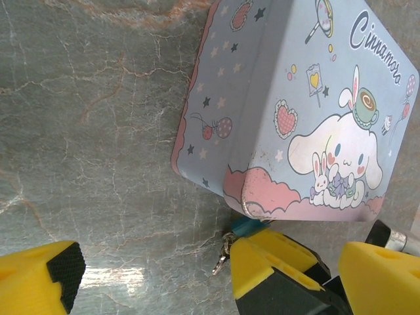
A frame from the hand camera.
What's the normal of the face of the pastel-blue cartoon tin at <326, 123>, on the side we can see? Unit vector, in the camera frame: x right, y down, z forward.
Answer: [0.57, 0.20, -0.80]
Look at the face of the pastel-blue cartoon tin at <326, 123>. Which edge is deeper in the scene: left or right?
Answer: right
